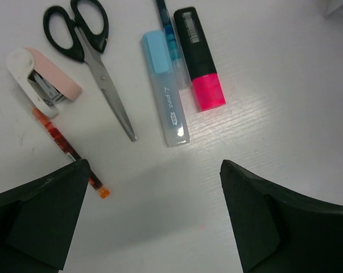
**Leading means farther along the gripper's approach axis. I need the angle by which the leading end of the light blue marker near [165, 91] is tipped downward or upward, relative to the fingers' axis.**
42 degrees upward.

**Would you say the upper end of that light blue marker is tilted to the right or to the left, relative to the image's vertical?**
To the left.

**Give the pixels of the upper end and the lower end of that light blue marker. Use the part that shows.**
[151, 31] and [179, 145]

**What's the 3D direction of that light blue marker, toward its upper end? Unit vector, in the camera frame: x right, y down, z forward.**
(-0.24, -0.97, -0.05)

